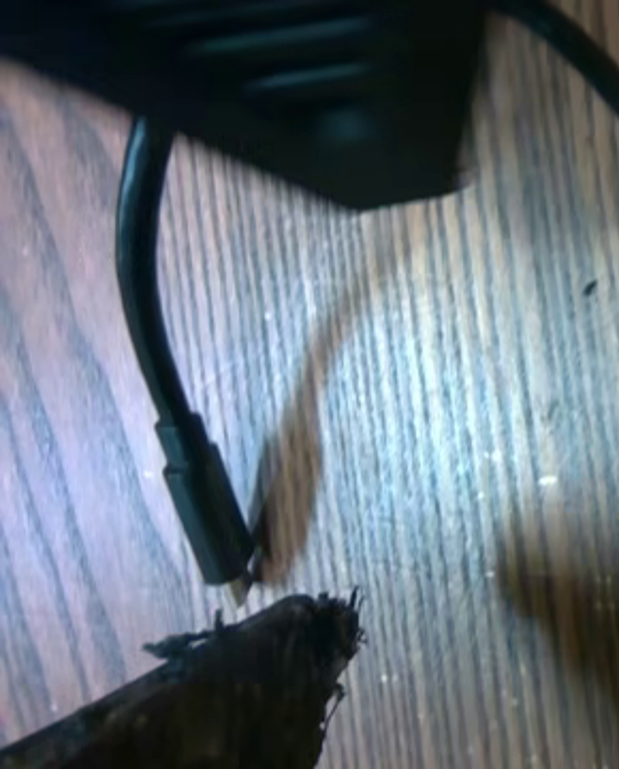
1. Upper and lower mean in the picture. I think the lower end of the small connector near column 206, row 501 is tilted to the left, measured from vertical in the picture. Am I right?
no
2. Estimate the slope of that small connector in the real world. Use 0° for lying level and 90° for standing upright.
9 degrees
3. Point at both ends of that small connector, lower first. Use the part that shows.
column 235, row 583 and column 176, row 417
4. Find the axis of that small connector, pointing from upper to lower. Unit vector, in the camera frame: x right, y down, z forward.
[0.28, 0.96, -0.01]
